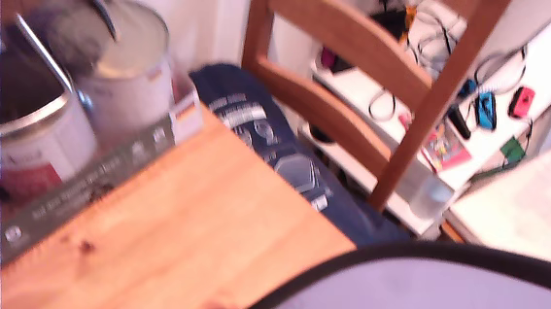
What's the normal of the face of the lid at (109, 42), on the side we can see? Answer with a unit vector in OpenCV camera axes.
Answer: (0.11, -0.58, -0.81)
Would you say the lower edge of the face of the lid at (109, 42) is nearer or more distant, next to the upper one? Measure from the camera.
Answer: Nearer
